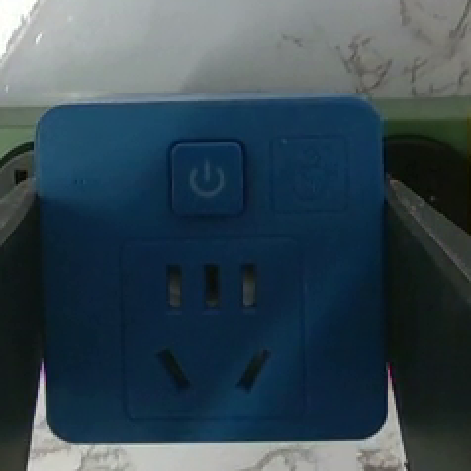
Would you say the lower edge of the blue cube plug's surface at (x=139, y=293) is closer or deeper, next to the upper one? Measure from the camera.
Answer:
deeper
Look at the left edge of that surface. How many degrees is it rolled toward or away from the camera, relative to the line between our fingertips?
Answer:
away from the camera by 3°
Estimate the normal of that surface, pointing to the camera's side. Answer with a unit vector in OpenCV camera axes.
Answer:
x=-0.04, y=0.25, z=-0.97
